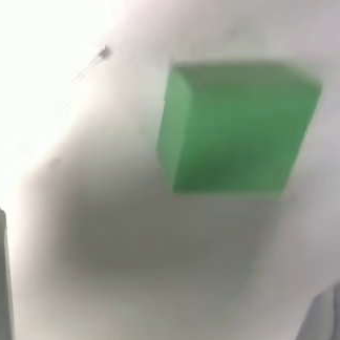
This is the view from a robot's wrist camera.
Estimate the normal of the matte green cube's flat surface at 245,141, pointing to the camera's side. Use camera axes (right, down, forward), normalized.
[0.18, 0.40, -0.90]

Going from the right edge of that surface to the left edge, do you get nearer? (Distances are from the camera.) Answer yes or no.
yes

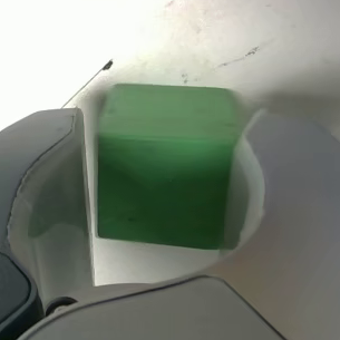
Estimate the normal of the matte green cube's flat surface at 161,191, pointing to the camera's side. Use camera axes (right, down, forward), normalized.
[-0.03, 0.43, -0.90]

